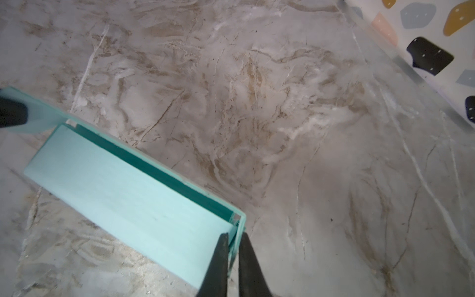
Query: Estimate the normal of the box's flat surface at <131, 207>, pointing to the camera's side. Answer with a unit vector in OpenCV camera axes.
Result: (-0.01, -0.22, -0.98)
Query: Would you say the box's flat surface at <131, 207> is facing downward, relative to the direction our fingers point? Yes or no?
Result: No
